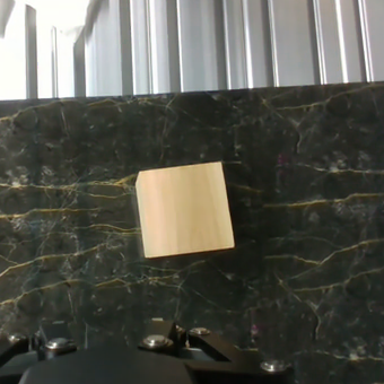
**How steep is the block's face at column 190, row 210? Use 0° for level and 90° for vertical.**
4°.

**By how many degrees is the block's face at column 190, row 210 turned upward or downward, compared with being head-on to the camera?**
Up by 4°.

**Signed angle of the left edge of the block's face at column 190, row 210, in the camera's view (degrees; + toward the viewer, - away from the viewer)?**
6

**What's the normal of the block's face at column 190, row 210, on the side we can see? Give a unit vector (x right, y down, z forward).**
(0.10, -0.11, -0.99)

